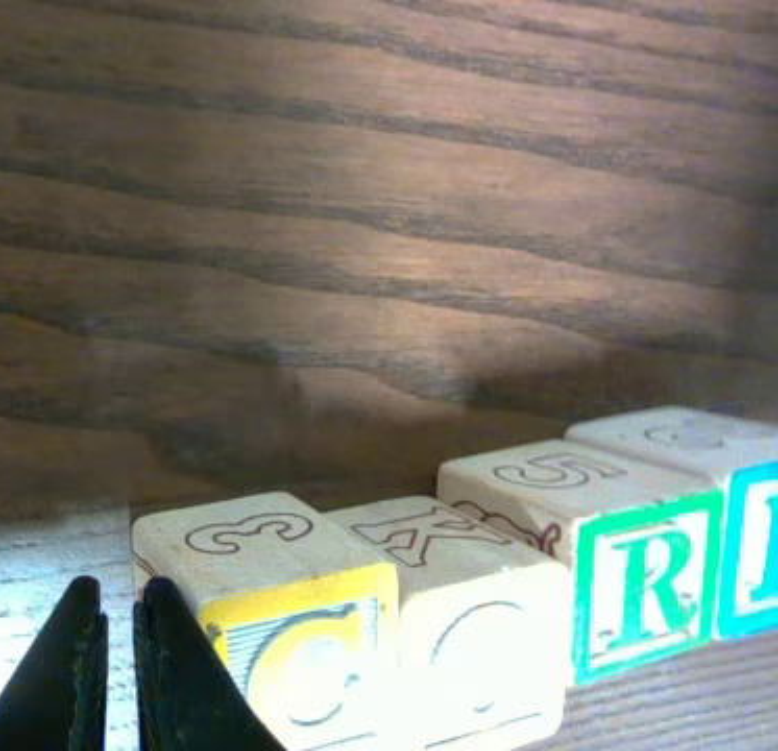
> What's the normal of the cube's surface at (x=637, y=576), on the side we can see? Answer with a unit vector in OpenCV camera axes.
x=0.59, y=0.14, z=-0.80
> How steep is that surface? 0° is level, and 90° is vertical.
1°
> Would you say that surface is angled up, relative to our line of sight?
no
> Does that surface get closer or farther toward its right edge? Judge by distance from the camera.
farther
